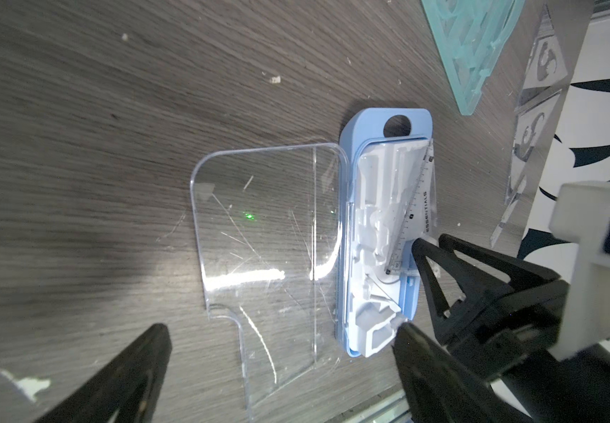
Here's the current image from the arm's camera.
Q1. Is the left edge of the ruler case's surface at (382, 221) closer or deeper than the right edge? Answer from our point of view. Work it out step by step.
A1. Normal (right, down, forward): [0.52, 0.24, -0.82]
Result: closer

